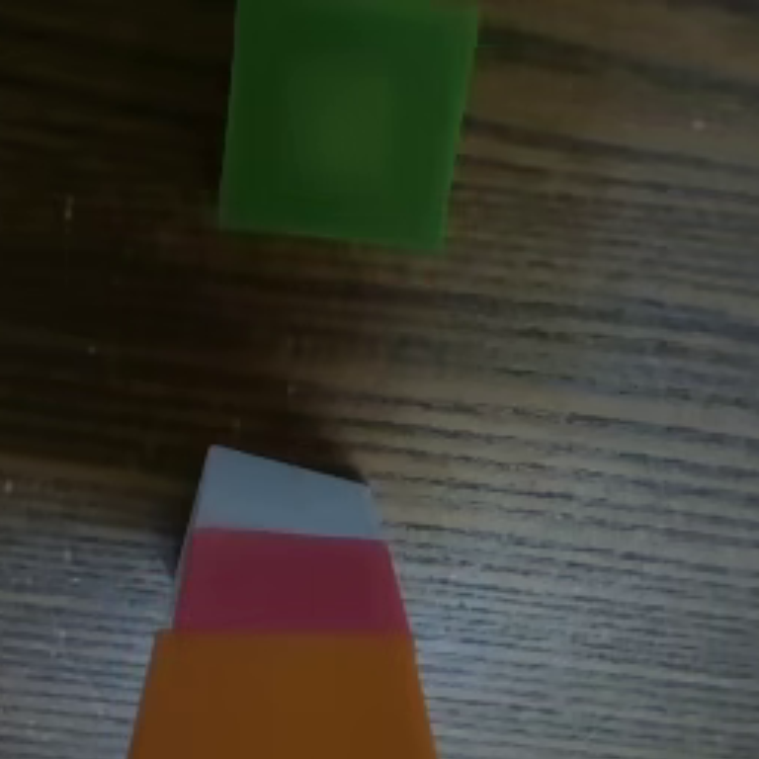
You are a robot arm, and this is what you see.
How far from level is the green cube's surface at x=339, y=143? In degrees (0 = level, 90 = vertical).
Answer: 4°
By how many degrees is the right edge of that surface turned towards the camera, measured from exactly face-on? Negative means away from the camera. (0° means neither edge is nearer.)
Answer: -1
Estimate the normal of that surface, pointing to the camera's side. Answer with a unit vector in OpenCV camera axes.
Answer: x=0.06, y=0.18, z=-0.98
